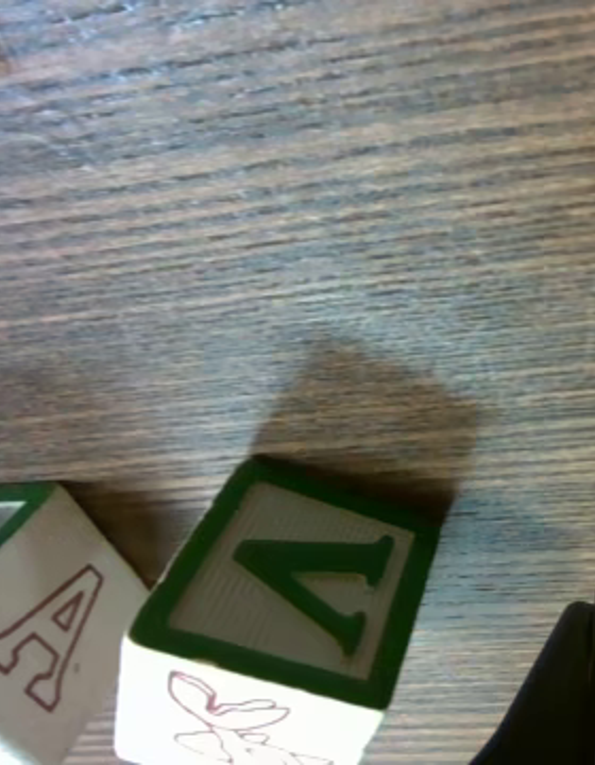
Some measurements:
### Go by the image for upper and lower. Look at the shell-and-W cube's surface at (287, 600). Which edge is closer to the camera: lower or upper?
The lower edge.

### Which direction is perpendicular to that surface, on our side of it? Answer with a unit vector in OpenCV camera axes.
x=0.01, y=-0.59, z=-0.81

